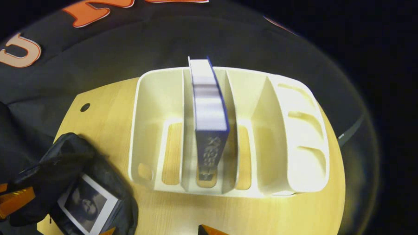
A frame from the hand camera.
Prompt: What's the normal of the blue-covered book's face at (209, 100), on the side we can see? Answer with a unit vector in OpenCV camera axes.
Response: x=0.01, y=-0.62, z=-0.78

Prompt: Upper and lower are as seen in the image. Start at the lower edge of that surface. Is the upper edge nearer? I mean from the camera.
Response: No.

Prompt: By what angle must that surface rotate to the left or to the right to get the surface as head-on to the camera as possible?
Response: 0 degrees.

